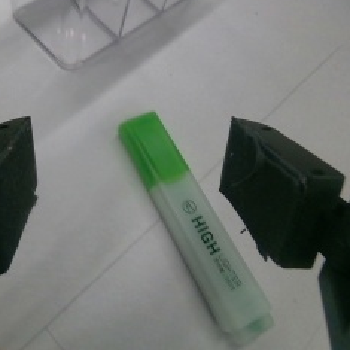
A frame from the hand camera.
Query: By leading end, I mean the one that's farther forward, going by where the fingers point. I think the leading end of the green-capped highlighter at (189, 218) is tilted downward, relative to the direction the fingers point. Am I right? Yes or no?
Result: No
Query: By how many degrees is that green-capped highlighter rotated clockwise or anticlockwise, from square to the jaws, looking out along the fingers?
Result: 30° anticlockwise
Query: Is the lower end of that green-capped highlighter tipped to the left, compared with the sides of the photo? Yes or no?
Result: No
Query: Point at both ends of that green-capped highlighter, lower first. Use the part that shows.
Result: (254, 339) and (134, 116)
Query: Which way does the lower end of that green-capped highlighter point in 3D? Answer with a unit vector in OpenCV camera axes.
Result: x=0.47, y=0.86, z=-0.20
